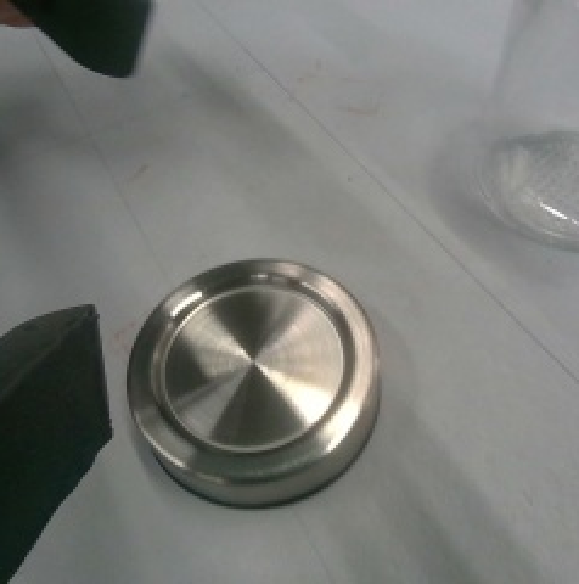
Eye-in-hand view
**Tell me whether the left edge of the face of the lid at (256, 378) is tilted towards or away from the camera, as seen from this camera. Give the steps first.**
Normal (right, down, forward): [-0.11, -0.56, -0.82]
Result: away from the camera

